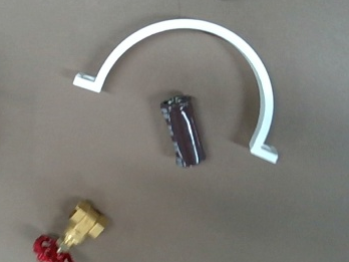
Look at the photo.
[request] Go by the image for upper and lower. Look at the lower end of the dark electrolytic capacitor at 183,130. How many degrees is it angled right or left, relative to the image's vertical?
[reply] right by 15 deg
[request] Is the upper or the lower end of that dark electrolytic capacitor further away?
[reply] lower
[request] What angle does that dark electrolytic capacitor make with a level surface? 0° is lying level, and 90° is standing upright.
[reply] 3 deg
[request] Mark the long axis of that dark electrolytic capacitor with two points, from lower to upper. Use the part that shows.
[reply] 193,165 and 174,96
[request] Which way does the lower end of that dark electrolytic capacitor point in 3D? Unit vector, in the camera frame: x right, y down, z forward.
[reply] [0.26, 0.93, 0.25]
